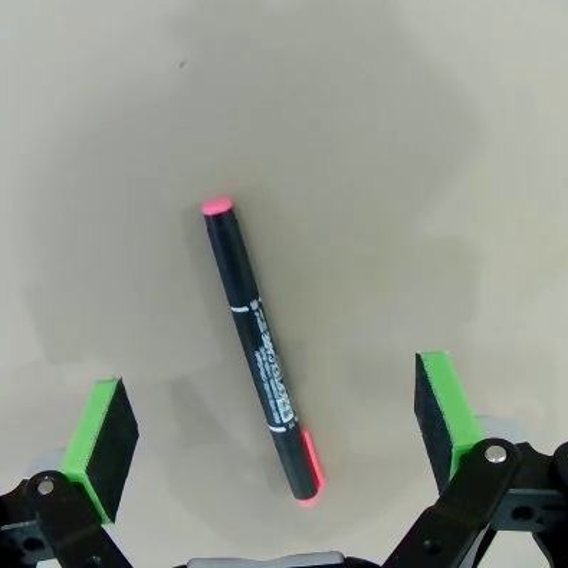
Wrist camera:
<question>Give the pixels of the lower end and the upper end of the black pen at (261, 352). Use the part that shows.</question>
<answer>(313, 504) and (211, 200)</answer>
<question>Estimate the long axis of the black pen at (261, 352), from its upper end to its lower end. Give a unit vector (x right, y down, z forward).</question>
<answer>[0.25, 0.86, 0.45]</answer>
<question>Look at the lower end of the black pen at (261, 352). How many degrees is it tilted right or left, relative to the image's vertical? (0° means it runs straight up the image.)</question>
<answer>right by 19°</answer>
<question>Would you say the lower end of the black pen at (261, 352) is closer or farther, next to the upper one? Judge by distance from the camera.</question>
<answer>farther</answer>
